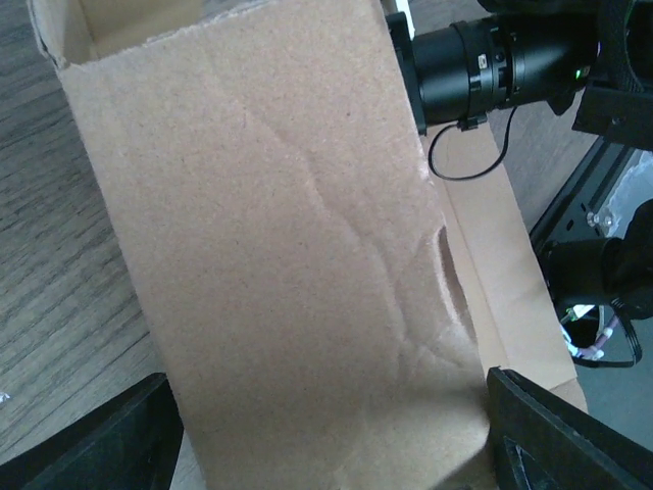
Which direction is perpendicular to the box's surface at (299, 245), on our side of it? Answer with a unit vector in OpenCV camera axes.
x=0.12, y=0.03, z=-0.99

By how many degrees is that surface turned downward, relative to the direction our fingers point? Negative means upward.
-22

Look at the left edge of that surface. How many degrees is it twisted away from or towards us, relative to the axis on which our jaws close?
Towards by 8°.

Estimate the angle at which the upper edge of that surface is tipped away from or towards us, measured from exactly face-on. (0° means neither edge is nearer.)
Towards by 2°.

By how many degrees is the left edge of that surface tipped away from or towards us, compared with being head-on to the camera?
Towards by 3°.

